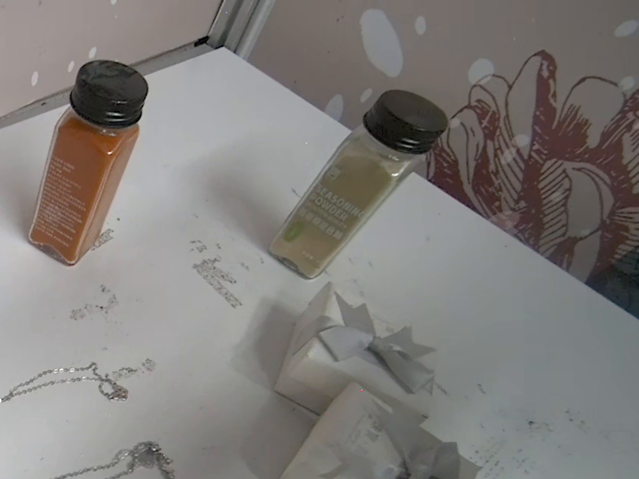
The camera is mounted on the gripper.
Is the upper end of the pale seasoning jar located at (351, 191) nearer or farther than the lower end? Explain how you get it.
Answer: Ends: upper (426, 98); lower (288, 267)
Axis, lower to upper (right, down, forward): [0.54, -0.73, -0.42]
Result: nearer
